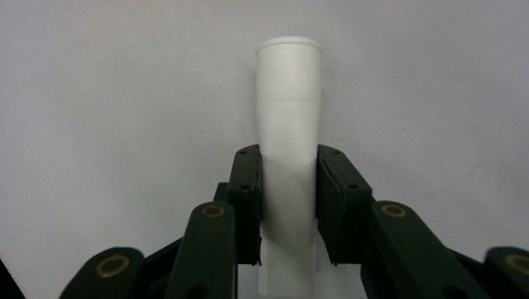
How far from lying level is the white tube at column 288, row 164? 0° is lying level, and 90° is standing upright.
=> 7°
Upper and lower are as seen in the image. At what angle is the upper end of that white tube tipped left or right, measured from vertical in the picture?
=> 0°
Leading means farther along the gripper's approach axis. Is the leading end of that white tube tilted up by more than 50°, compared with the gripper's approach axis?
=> Yes
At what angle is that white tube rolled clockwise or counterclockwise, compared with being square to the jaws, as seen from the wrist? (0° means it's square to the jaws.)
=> 1° counterclockwise
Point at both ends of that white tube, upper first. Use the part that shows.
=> column 287, row 37 and column 289, row 297
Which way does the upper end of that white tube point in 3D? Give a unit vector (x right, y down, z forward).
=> x=-0.01, y=-1.00, z=-0.02
